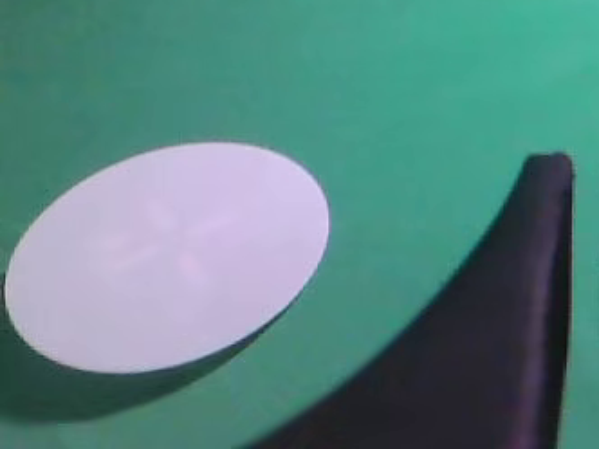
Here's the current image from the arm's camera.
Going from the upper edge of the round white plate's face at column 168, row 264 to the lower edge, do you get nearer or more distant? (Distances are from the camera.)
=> nearer
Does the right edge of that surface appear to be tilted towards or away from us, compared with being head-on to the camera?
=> towards
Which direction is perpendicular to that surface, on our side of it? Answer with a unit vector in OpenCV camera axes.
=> [-0.15, -0.69, -0.70]
